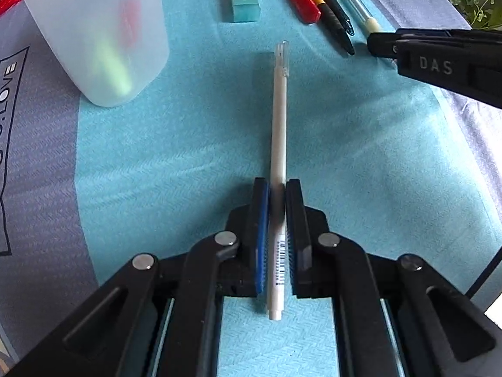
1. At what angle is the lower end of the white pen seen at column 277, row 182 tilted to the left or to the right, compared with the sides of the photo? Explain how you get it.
Ends: lower column 274, row 320; upper column 281, row 41
Result: 1° left
